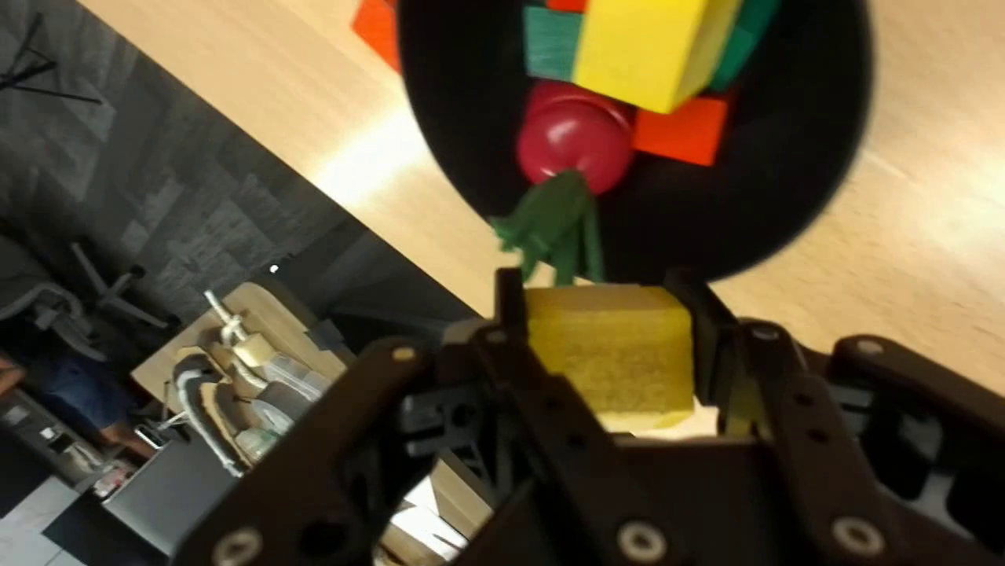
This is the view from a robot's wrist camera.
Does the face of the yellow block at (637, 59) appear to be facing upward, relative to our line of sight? no
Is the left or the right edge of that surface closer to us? the right edge
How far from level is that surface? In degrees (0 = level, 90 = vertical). 3 degrees
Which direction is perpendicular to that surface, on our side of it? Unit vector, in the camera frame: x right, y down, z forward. [-0.49, 0.60, -0.63]
